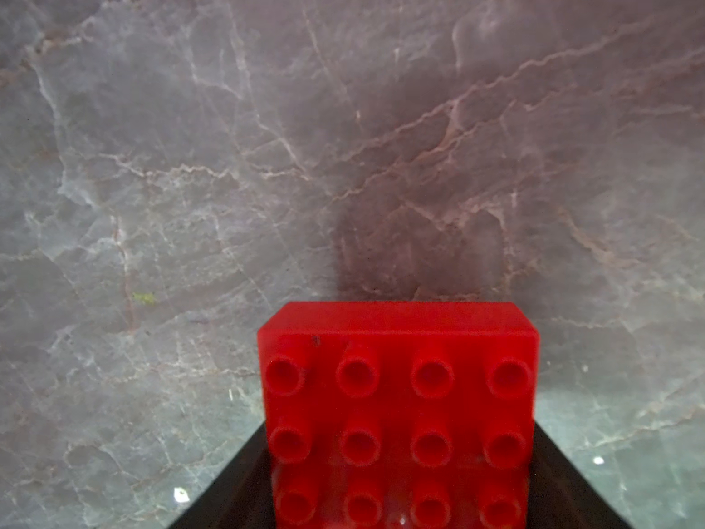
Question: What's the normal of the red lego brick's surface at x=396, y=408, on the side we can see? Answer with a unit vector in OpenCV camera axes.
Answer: [-0.18, 0.19, -0.96]

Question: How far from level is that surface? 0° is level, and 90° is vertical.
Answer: 4°

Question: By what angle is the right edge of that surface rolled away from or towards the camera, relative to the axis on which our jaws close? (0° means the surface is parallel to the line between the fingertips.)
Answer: Towards by 1°

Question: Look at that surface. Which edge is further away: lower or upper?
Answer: Lower

